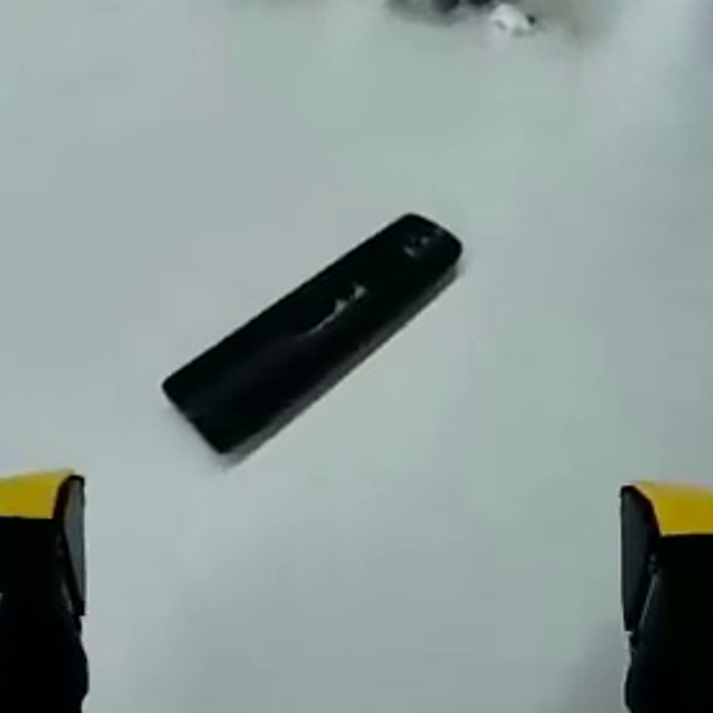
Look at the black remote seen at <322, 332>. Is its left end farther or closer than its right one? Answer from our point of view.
closer
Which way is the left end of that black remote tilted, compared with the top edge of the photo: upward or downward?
down
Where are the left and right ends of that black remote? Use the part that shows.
<191, 428> and <451, 231>
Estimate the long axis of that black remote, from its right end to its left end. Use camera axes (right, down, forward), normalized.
(-0.68, 0.57, -0.45)
